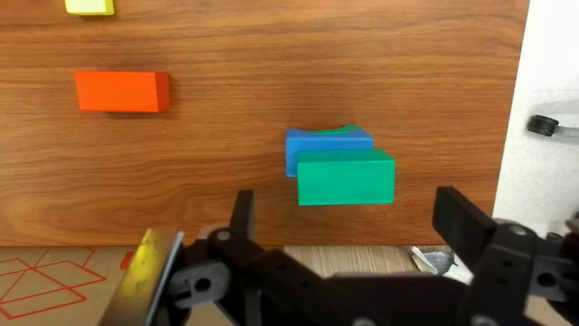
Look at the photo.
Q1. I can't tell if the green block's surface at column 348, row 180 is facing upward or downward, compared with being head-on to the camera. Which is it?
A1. down

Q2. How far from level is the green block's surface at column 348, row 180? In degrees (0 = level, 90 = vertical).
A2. 2 deg

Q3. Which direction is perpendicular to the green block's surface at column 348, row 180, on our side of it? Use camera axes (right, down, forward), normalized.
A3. [-0.03, 0.26, -0.96]

